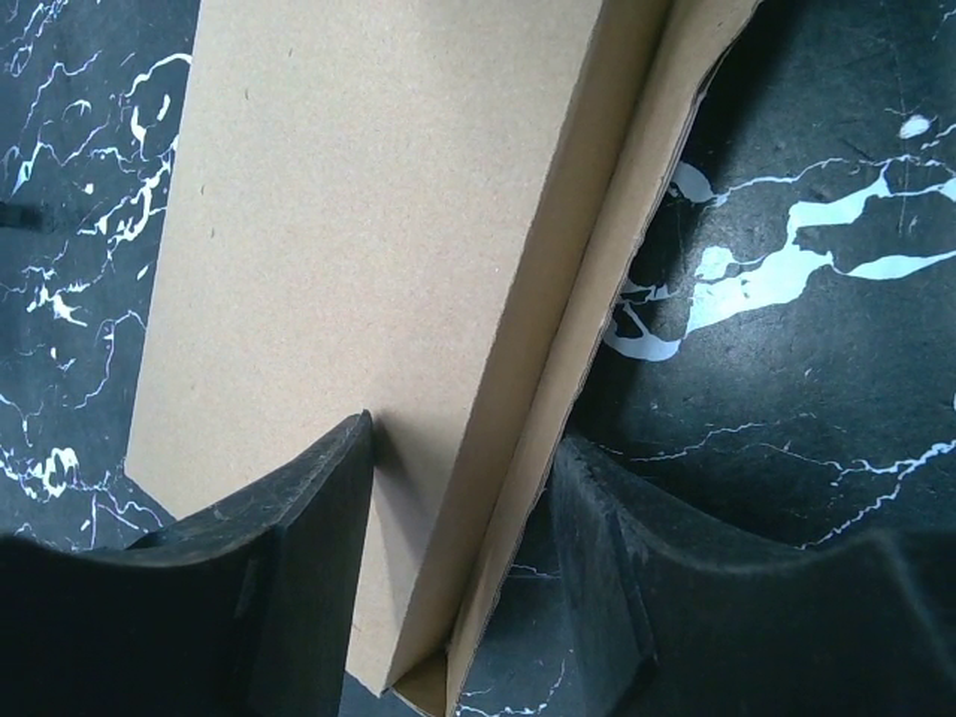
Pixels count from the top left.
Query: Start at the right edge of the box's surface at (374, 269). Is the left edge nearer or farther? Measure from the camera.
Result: farther
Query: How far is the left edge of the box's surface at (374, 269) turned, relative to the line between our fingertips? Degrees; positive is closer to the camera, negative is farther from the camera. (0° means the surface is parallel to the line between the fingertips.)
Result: -32
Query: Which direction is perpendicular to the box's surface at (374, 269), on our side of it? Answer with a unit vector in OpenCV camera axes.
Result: x=-0.52, y=0.06, z=-0.85
